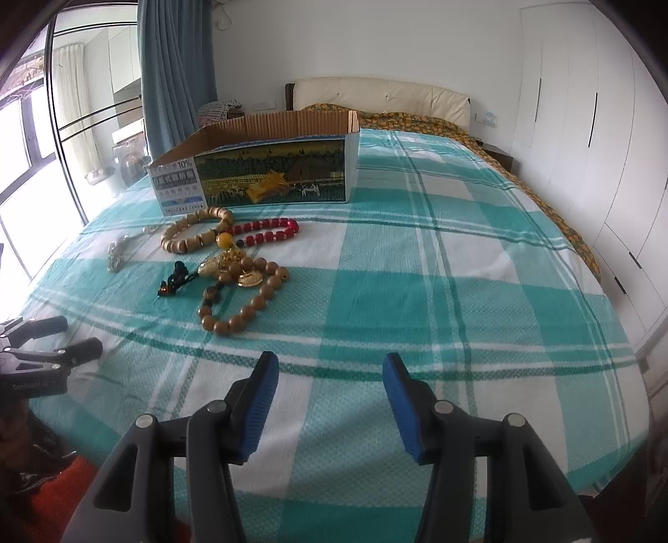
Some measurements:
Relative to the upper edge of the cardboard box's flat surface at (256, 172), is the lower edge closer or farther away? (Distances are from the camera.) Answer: Farther away
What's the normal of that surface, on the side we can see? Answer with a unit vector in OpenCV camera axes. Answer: [-0.04, 0.69, -0.73]
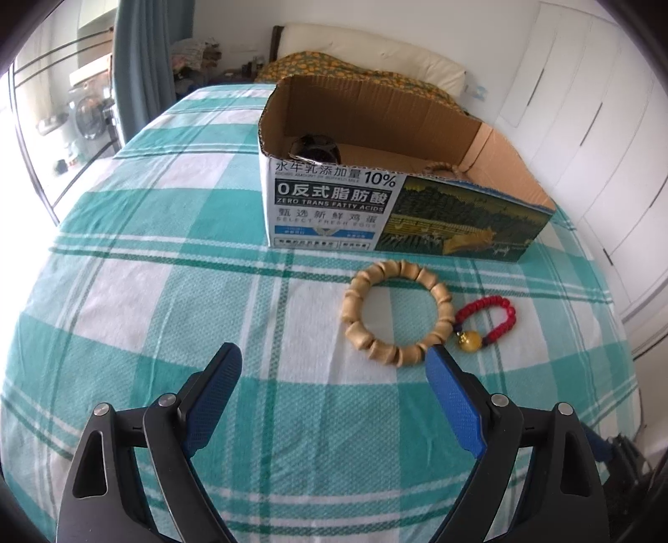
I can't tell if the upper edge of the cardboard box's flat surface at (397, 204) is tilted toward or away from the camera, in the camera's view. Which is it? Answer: Toward the camera
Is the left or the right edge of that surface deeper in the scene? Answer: The right edge
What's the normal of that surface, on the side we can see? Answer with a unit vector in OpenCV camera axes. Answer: [0.07, 0.82, -0.56]
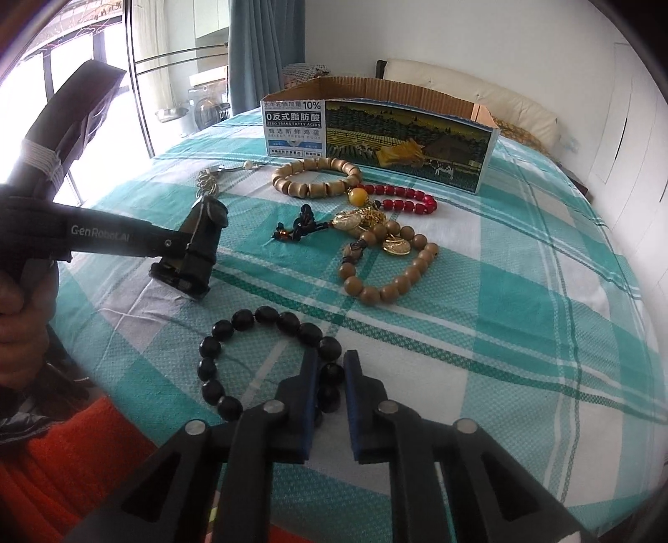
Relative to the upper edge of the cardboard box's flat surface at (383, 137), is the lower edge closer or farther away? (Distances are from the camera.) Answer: Farther away
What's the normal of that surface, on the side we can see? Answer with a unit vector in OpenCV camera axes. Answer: [-0.33, 0.71, -0.63]
